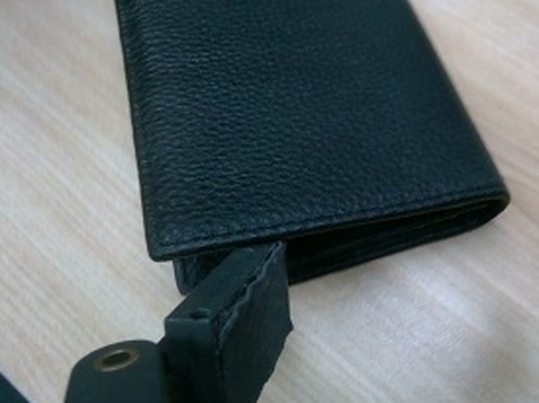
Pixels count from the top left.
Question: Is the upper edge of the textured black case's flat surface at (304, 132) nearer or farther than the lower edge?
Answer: farther

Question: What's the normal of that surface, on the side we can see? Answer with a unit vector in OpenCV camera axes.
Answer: (-0.13, -0.49, -0.86)

